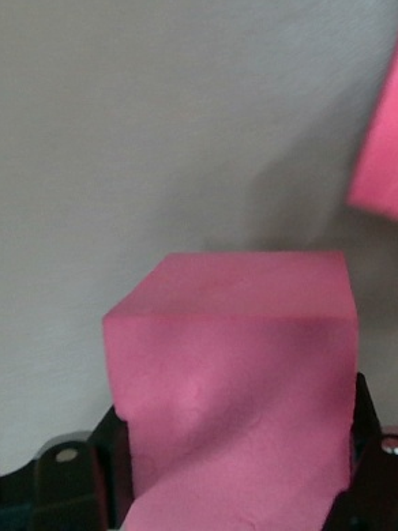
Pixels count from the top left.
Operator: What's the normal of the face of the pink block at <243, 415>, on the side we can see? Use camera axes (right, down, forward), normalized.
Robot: (-0.18, 0.32, -0.93)
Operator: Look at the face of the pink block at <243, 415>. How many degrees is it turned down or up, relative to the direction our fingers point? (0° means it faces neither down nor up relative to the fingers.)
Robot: down by 5°
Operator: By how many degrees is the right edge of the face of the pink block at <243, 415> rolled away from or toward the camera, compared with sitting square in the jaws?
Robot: toward by 3°
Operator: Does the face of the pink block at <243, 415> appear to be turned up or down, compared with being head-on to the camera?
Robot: down
